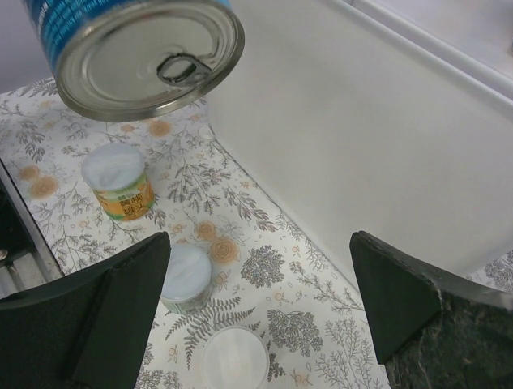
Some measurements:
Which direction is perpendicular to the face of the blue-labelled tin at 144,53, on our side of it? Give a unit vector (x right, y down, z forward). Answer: x=0.43, y=0.86, z=-0.27
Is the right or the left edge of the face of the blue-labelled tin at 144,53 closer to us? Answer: The left edge
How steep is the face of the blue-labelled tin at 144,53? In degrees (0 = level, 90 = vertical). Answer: 77°
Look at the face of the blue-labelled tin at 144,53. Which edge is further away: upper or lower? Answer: The lower edge
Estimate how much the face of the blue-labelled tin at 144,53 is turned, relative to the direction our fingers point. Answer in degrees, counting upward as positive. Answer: -24
